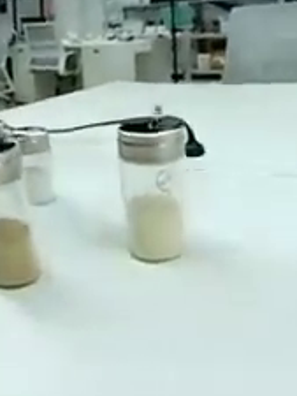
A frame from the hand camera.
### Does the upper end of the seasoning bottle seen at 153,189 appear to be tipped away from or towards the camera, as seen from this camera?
towards the camera

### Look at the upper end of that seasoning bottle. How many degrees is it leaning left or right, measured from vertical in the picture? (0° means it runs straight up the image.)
1° left

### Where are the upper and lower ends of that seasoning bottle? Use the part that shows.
152,117 and 155,261

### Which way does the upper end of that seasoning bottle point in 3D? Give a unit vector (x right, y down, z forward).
(-0.02, -0.89, -0.46)

